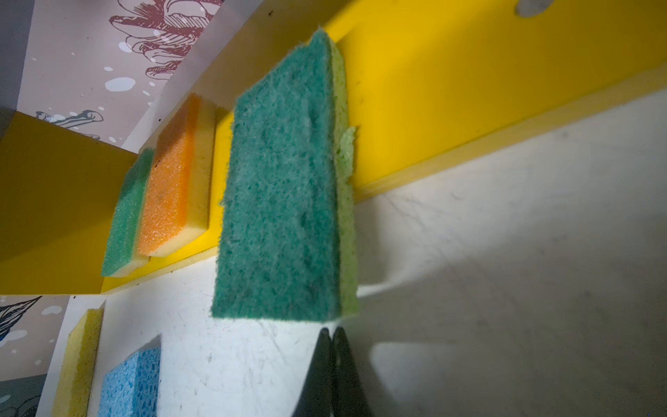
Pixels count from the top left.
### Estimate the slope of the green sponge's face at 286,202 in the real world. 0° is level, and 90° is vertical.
1 degree

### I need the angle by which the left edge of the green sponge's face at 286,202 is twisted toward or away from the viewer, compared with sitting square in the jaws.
36 degrees away from the viewer

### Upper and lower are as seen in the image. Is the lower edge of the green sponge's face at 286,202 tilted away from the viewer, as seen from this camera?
no

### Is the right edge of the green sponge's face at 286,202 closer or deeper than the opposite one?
closer

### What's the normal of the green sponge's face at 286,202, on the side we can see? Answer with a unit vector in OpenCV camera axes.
x=-0.58, y=-0.23, z=-0.78

